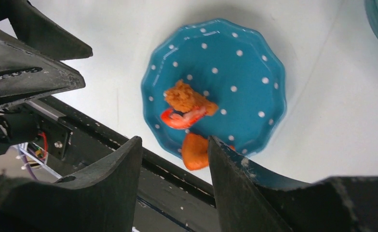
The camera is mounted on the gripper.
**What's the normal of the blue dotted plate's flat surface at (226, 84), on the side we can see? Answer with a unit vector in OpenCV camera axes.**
(-0.32, 0.14, -0.94)

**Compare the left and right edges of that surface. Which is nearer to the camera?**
The right edge.

